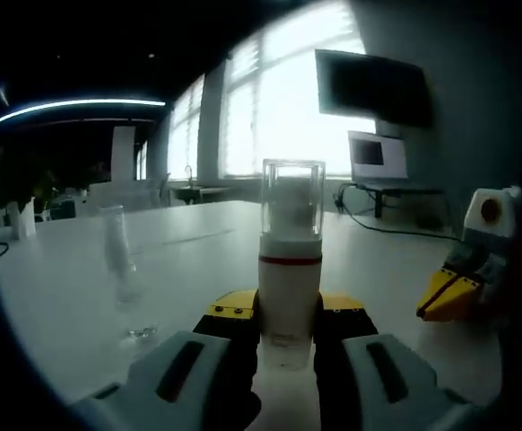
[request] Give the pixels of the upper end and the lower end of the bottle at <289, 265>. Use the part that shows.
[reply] <287, 159> and <289, 369>
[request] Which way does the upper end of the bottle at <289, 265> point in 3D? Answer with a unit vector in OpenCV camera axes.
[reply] x=-0.03, y=-1.00, z=-0.08
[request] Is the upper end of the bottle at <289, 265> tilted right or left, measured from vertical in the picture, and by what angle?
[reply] left by 1 degree
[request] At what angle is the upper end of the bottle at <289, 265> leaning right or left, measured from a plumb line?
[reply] left by 1 degree
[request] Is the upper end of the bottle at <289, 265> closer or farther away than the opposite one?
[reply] closer
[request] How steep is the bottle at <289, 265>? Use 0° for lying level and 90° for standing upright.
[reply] 85 degrees
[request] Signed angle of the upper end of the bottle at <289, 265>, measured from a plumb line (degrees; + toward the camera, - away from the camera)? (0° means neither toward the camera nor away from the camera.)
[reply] -5
